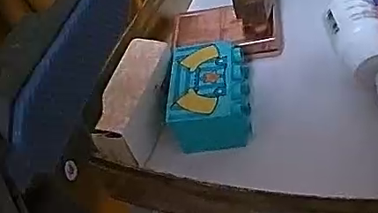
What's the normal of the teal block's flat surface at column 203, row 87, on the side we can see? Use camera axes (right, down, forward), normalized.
x=-0.30, y=-0.63, z=-0.72
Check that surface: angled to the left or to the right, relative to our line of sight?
Left.
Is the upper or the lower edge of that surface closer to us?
Lower.
